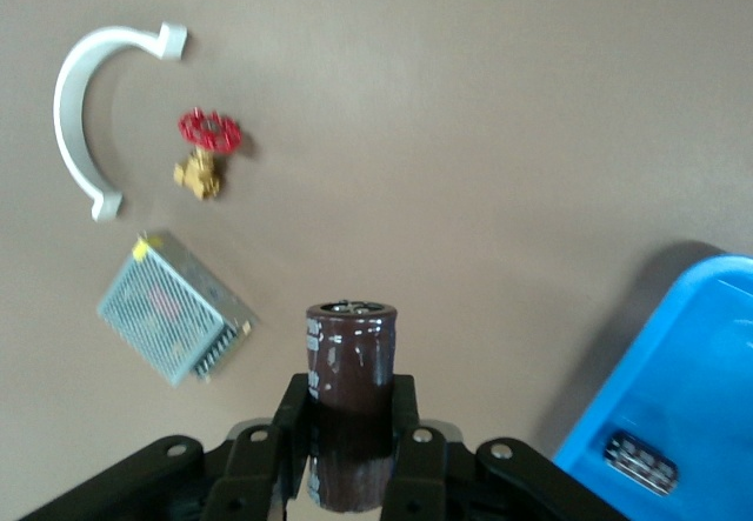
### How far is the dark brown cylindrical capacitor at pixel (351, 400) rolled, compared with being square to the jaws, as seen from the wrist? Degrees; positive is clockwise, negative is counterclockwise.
4

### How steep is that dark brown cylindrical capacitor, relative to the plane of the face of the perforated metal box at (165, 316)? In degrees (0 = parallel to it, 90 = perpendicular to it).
13°.

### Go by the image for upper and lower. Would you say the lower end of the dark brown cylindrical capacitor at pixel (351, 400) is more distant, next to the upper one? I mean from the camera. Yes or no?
Yes.

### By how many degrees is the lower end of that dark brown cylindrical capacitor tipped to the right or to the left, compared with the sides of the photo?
Left by 3°.

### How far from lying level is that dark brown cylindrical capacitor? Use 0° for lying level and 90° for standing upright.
10°.

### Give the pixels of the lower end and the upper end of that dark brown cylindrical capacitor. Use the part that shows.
(346, 512) and (356, 301)

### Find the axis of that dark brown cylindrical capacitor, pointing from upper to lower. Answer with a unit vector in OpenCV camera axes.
(-0.05, 1.00, 0.07)

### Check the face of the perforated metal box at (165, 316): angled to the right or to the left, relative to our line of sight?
Left.

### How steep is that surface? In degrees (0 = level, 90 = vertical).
3°.

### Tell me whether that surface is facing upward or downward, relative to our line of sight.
Down.

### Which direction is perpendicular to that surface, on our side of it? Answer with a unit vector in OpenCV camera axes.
(-0.25, 0.28, -0.93)

